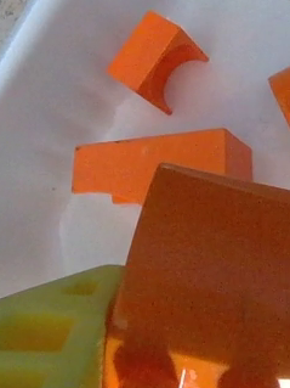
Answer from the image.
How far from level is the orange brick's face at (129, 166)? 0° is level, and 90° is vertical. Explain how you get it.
Normal (right, down, forward): (-0.54, -0.14, -0.83)
Up: (-0.49, -0.16, -0.86)
Result: 3 degrees
